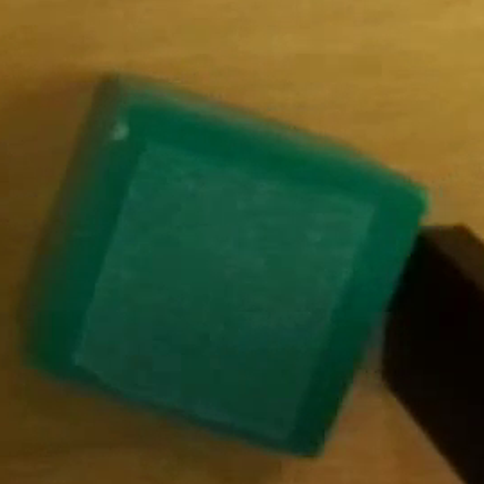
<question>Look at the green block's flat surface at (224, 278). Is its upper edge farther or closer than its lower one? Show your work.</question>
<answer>Normal (right, down, forward): (0.14, 0.21, -0.97)
Result: closer</answer>
